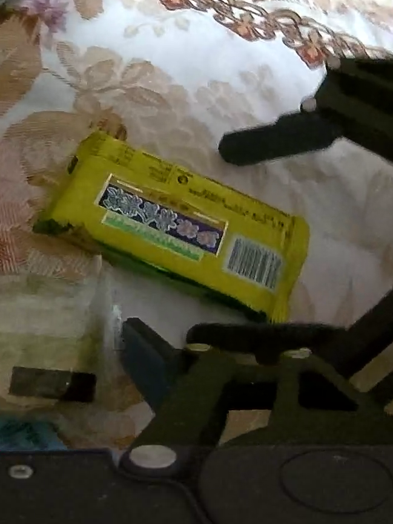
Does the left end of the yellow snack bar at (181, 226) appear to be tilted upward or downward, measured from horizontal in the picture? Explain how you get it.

Ends: left (55, 176); right (304, 278)
Result: Up.

